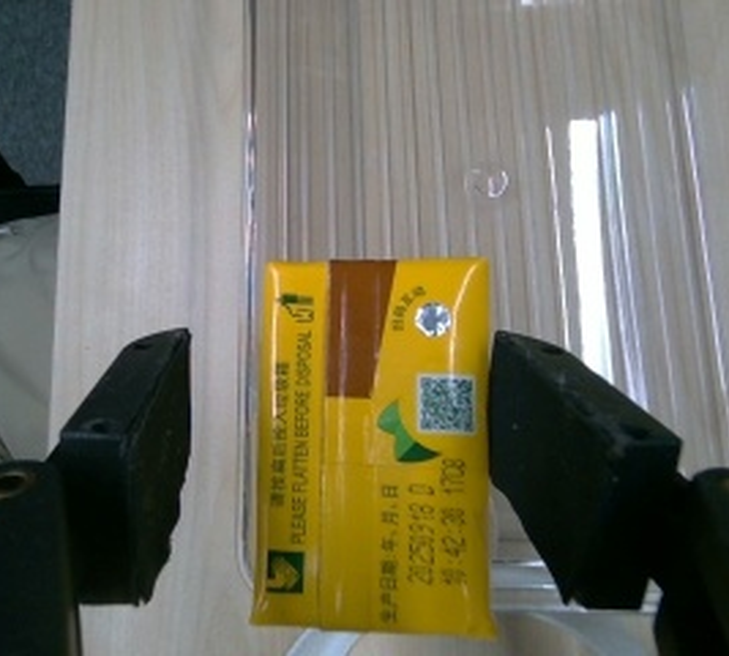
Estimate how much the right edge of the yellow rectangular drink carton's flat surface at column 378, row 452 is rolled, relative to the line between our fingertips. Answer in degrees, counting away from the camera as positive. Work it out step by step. Normal (right, down, forward): x=0.02, y=-0.17, z=-0.99
Line between the fingertips: x=0.99, y=0.01, z=0.15
Result: -7
